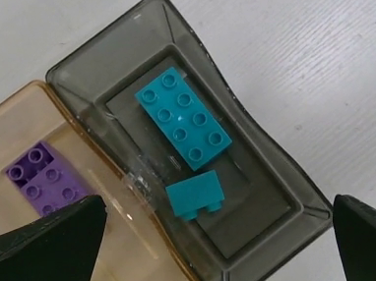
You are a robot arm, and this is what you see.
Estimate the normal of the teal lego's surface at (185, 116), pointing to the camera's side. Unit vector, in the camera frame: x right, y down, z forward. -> x=-0.12, y=-0.11, z=-0.99
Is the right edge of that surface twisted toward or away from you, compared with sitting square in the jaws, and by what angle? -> 0 deg
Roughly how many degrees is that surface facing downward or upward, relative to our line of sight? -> 10 deg up
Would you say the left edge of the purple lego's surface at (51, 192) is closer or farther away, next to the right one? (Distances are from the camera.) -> farther away
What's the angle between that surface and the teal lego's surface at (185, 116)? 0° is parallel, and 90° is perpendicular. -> 3 deg
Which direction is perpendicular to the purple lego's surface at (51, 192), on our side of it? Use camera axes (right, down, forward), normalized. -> x=-0.09, y=-0.15, z=-0.98
